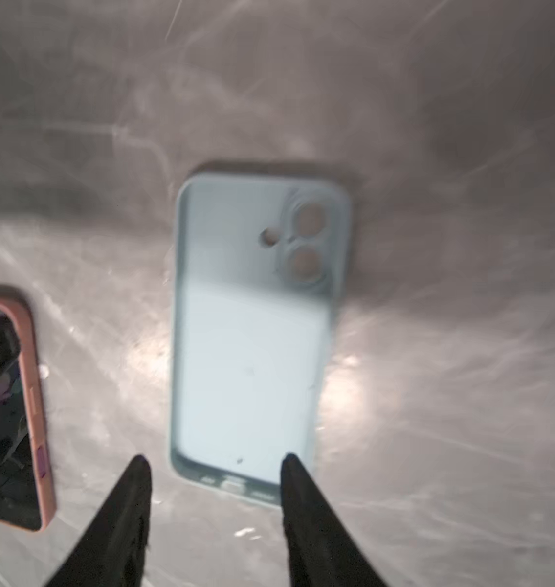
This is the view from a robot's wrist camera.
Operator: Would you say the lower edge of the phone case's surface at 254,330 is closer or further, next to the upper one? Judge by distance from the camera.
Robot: further
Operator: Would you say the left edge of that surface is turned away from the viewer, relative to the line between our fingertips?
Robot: yes
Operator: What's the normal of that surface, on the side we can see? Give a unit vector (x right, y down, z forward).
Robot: (-0.06, 0.24, -0.97)
